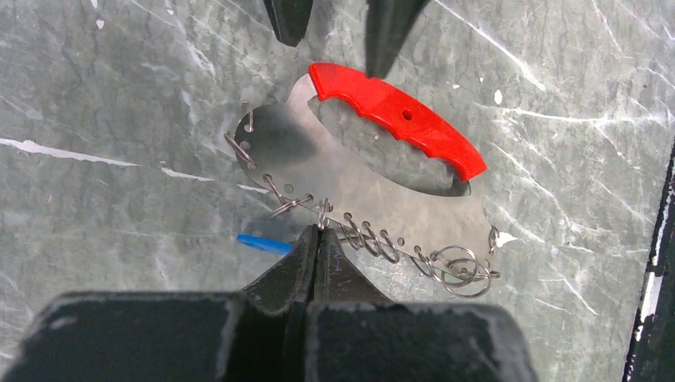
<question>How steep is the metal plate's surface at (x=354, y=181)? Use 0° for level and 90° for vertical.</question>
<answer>22 deg</answer>
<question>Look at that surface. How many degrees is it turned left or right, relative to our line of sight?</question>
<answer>Right by 23 deg</answer>
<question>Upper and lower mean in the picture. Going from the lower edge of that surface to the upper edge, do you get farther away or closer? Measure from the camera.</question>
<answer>Farther away</answer>
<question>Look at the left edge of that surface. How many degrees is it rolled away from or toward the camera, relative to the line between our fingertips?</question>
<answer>Toward by 19 deg</answer>
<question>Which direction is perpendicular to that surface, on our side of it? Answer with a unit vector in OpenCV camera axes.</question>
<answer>x=0.33, y=-0.29, z=-0.90</answer>
